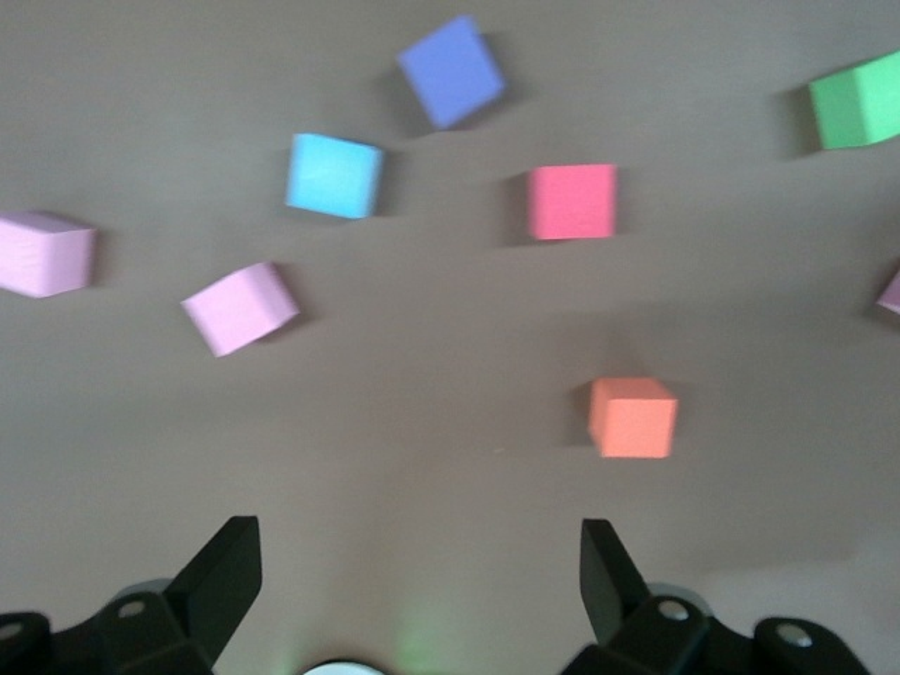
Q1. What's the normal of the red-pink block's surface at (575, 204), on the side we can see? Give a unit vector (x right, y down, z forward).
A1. [-0.05, 0.27, -0.96]

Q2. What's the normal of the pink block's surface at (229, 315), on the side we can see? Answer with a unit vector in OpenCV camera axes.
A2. [-0.03, 0.25, -0.97]

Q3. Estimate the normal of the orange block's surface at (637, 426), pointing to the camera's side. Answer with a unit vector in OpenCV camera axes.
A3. [-0.03, 0.25, -0.97]

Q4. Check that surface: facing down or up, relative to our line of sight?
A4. Down

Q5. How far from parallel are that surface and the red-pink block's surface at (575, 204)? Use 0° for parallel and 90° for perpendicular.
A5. 2°

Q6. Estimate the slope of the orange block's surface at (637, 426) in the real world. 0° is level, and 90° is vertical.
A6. 1°

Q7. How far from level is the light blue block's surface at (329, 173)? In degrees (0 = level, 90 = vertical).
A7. 0°

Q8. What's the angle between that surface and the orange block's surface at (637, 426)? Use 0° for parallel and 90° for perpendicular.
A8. 1°

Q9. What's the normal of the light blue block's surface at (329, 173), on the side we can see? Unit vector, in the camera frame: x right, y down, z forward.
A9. [-0.02, 0.26, -0.96]

